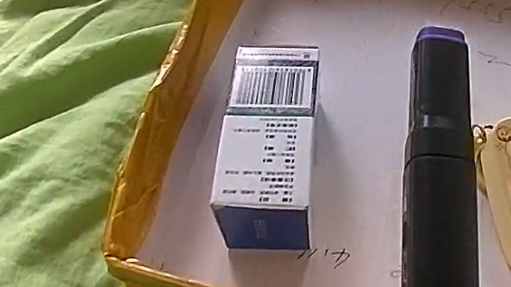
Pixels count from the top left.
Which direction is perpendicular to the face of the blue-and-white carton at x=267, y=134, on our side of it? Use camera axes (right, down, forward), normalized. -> [-0.11, -0.57, -0.82]
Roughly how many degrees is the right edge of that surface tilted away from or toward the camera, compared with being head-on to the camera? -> 7 deg toward.
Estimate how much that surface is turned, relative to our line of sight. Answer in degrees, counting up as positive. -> 36
